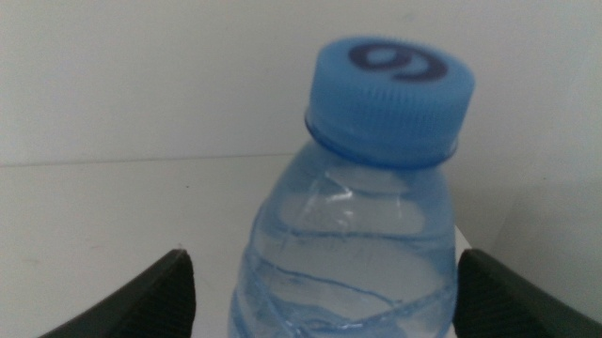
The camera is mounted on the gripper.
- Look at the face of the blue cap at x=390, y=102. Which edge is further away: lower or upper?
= Lower
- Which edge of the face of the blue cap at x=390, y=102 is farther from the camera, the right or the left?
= Right
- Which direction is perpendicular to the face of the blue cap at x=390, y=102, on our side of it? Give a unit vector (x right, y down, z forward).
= (0.19, 0.61, -0.77)
